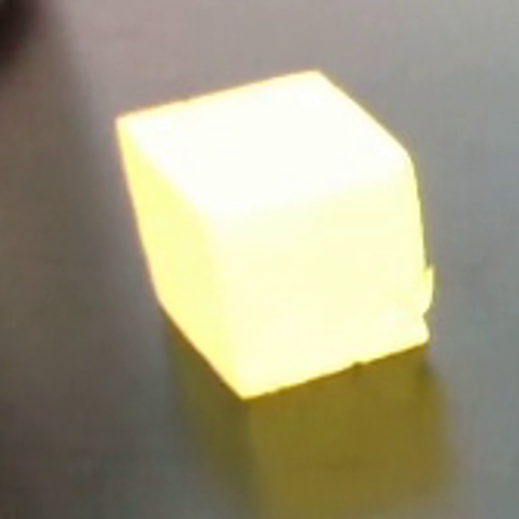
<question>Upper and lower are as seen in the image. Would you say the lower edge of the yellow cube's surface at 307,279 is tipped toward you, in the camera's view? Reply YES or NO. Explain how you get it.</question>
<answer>Normal (right, down, forward): [0.36, 0.44, -0.82]
Result: NO</answer>
